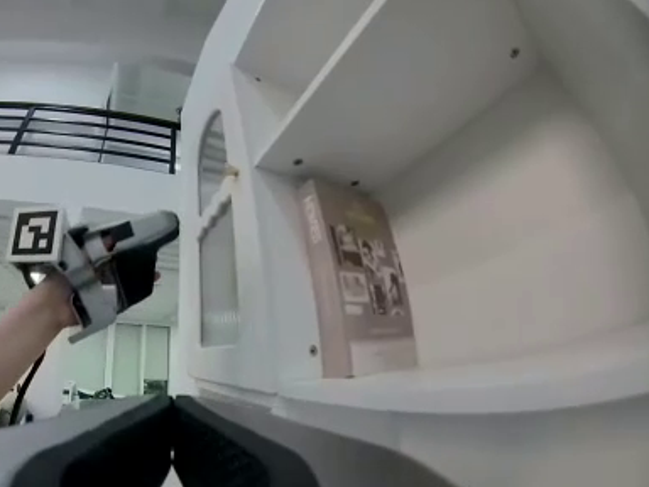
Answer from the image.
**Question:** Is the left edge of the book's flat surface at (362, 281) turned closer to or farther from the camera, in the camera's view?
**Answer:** Closer to the camera

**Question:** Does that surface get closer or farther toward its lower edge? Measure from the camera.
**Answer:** Closer

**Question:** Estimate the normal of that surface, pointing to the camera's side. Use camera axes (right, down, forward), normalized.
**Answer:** (0.67, -0.41, -0.62)

